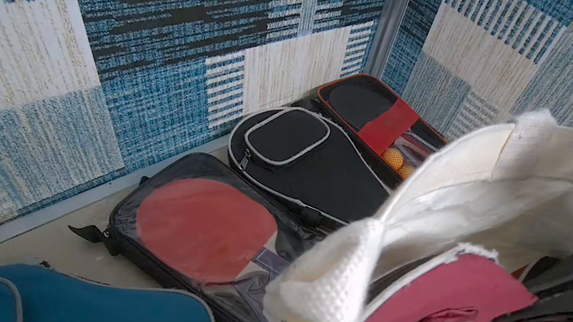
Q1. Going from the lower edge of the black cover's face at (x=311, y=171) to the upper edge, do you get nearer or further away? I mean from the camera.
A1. Further away.

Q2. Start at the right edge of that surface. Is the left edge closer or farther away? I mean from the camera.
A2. Closer.

